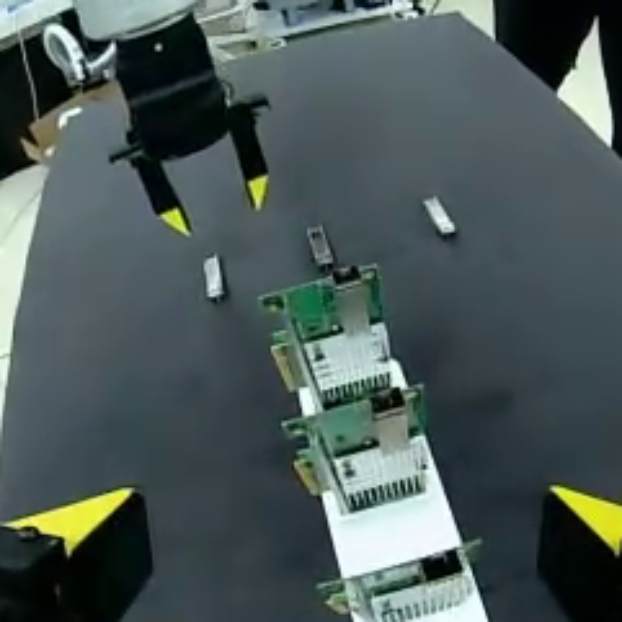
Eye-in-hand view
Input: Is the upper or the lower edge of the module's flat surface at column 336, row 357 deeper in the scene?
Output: the lower edge
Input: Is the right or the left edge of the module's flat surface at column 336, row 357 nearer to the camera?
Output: the left edge
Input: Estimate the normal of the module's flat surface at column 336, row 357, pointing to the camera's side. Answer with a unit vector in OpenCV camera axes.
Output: x=0.10, y=0.72, z=-0.69
